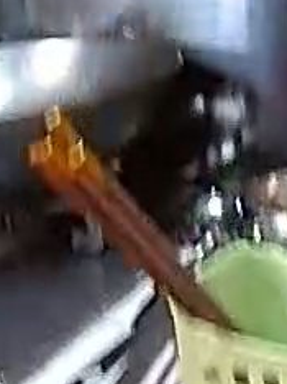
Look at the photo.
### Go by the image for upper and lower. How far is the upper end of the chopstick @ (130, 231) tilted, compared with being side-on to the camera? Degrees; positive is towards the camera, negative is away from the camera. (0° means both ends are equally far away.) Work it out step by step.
Ends: upper (35, 127); lower (226, 334)
Axis, lower to upper (right, down, forward): (-0.56, -0.63, -0.54)
Result: 34

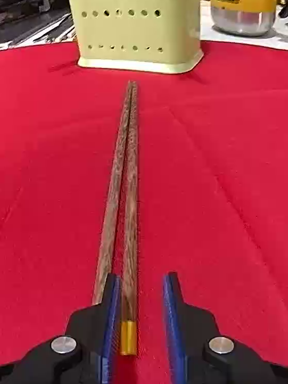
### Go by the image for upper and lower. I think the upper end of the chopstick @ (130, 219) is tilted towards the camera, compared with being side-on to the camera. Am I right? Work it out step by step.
Ends: upper (133, 82); lower (129, 355)
Axis, lower to upper (right, down, forward): (-0.01, -0.70, 0.72)
Result: no

